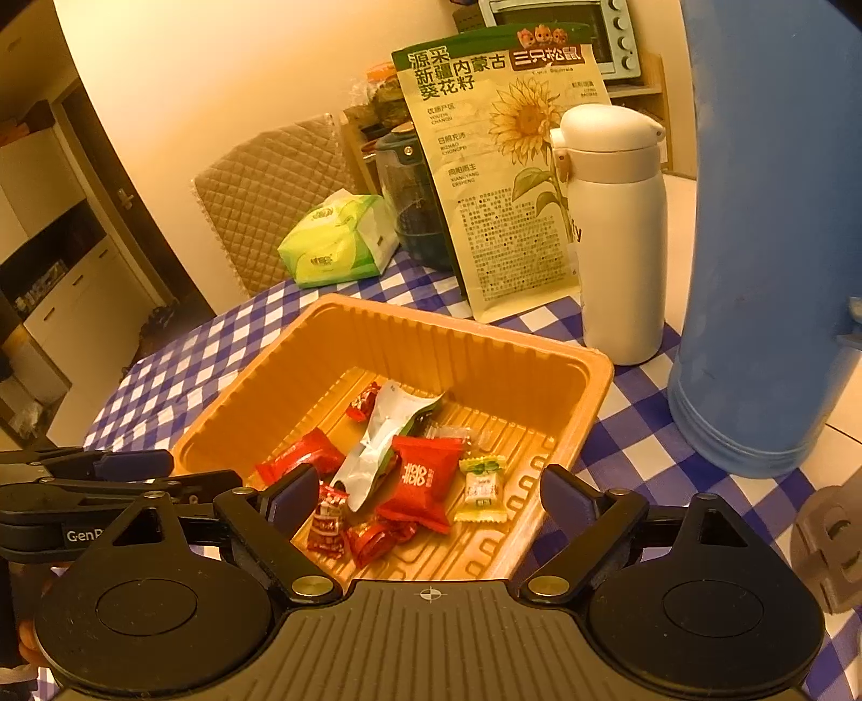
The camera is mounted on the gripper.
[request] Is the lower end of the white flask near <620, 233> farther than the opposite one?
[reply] yep
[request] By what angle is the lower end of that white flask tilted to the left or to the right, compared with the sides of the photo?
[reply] to the right by 4 degrees
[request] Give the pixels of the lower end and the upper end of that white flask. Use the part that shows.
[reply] <623, 364> and <603, 103>
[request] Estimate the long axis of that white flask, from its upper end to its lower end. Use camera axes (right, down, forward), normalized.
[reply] [0.30, 0.74, 0.60]
